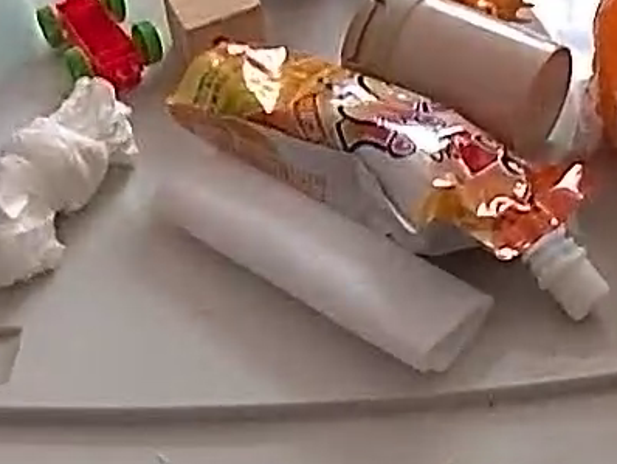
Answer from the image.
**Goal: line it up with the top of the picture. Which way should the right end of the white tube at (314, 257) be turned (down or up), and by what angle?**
Turn it 31 degrees up

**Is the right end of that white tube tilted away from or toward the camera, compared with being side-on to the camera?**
Toward

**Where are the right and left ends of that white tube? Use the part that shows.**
(469, 346) and (161, 165)

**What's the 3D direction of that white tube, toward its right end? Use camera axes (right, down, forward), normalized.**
x=0.74, y=0.43, z=-0.52

